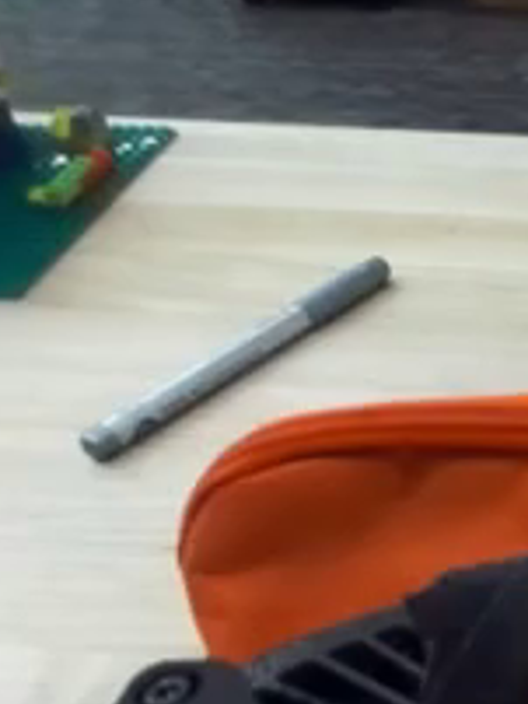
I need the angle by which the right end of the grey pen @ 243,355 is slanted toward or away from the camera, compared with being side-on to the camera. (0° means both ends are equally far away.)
27 degrees away from the camera
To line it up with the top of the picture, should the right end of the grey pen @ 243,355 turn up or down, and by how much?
turn it 32 degrees down
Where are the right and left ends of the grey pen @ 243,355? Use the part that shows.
386,265 and 88,454
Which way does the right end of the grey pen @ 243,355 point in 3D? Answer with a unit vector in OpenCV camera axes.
[0.73, -0.52, 0.45]
